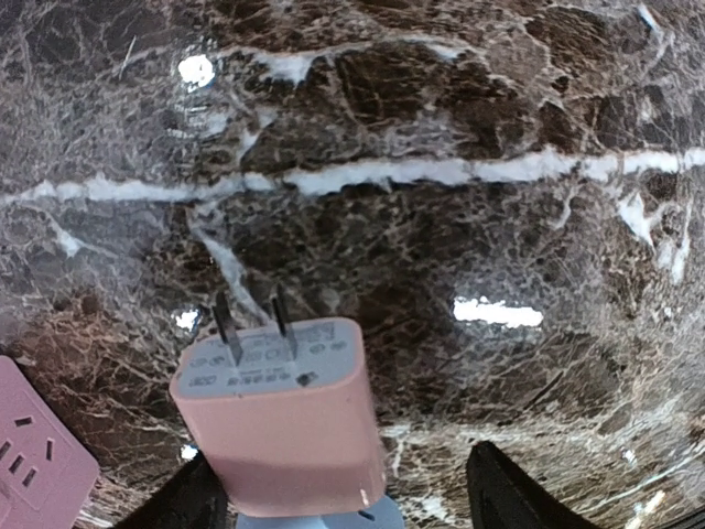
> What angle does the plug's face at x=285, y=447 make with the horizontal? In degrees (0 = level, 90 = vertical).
2 degrees
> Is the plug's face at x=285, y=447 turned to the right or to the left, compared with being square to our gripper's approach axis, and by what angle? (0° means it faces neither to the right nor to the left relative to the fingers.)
1 degree right
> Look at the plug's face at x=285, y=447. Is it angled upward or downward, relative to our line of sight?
down
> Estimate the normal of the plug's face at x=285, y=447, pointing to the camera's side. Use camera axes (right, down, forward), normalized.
[0.03, 0.33, -0.94]
